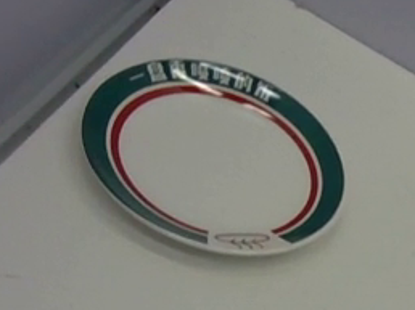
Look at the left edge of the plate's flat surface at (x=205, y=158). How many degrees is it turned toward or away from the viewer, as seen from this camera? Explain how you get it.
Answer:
Normal (right, down, forward): x=0.17, y=-0.67, z=-0.73
Result: 13° toward the viewer
